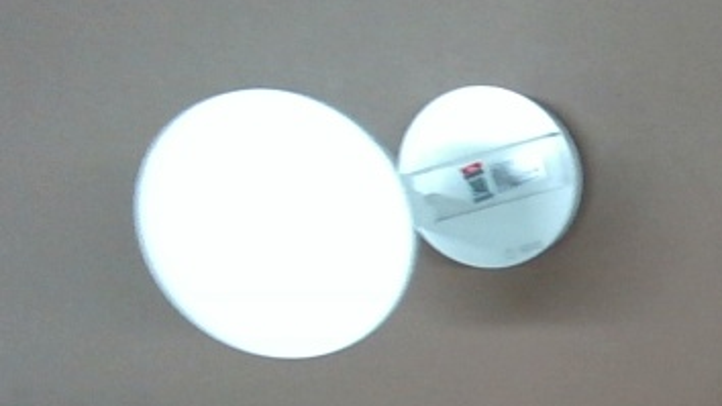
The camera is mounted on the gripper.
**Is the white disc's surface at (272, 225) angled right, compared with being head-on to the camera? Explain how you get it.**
Normal (right, down, forward): x=-0.24, y=0.06, z=-0.97
Result: no

